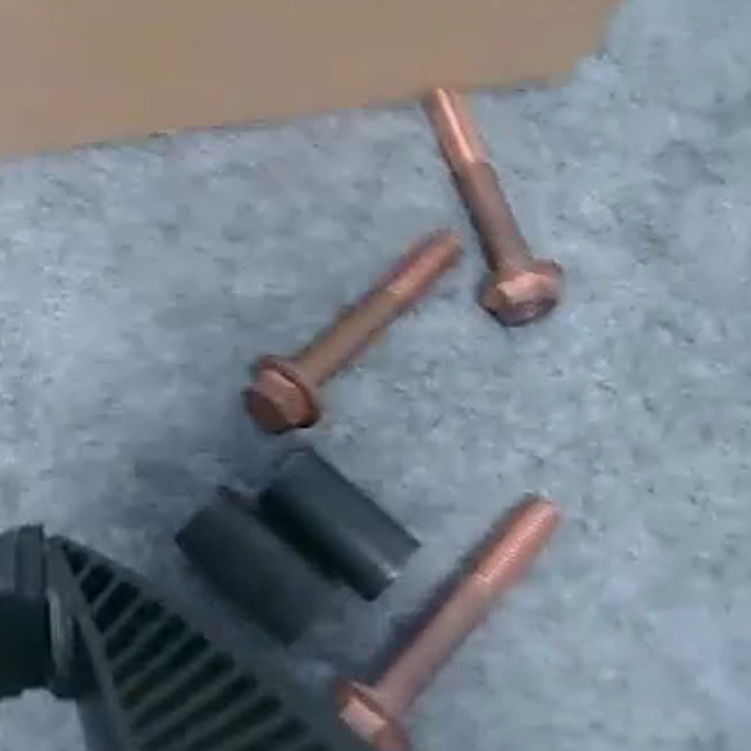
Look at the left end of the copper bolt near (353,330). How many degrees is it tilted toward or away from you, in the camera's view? toward me by 38°
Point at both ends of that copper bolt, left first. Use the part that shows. (255,420) and (456,234)
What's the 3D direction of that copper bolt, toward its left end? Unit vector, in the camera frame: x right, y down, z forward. [-0.57, 0.57, -0.59]
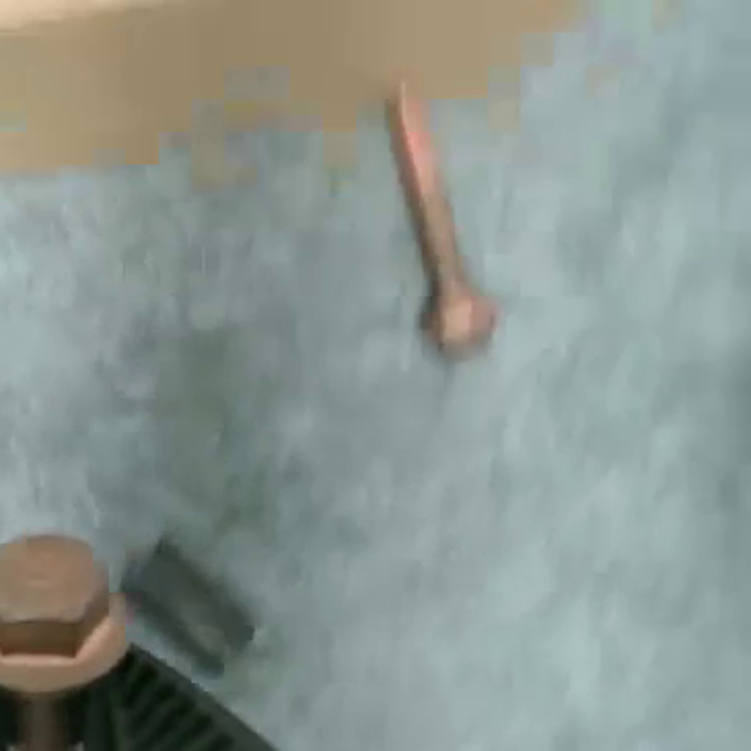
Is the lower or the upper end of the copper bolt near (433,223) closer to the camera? the lower end
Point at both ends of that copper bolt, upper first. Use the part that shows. (399,87) and (465,352)
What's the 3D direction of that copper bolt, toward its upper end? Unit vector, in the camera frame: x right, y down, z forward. [-0.22, -0.93, 0.29]
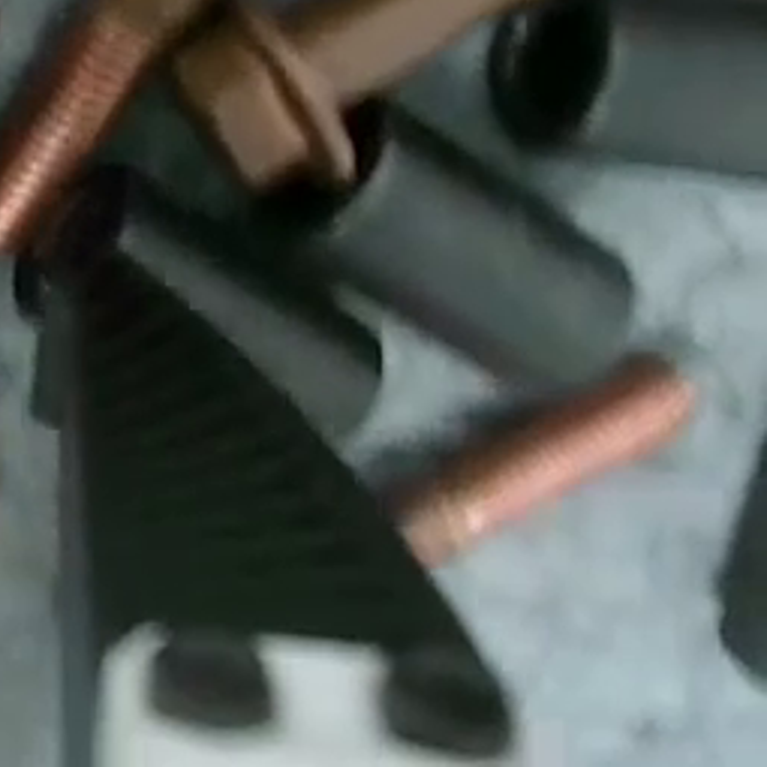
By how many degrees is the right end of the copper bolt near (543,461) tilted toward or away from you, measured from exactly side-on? away from me by 10°
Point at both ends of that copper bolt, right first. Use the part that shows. (688,381) and (404,536)
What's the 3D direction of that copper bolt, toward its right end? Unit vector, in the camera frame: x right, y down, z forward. [0.84, -0.52, 0.12]
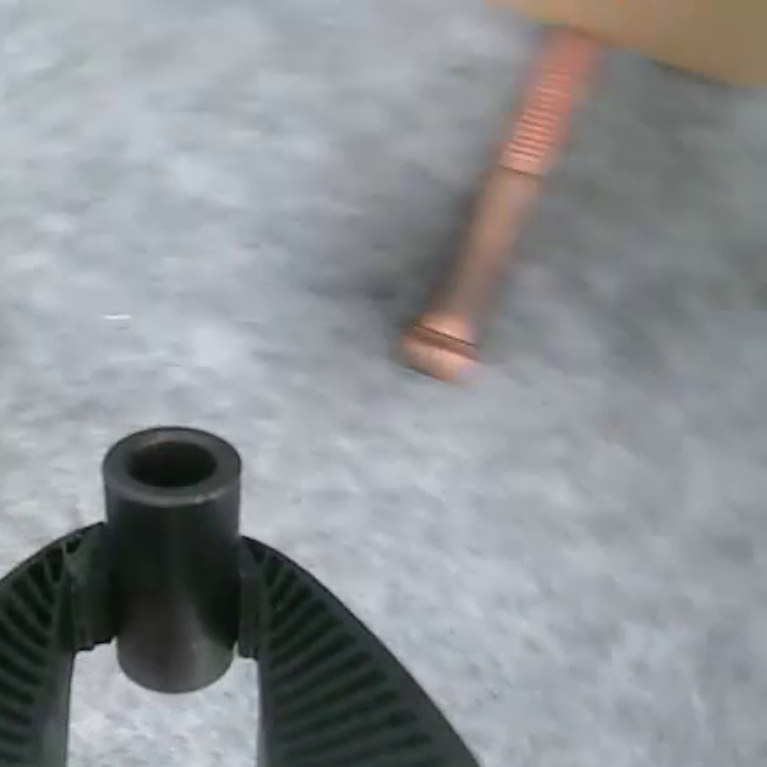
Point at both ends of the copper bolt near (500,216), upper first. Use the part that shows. (579,32) and (432,375)
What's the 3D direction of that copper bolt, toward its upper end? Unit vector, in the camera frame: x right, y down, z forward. [0.38, -0.92, 0.06]
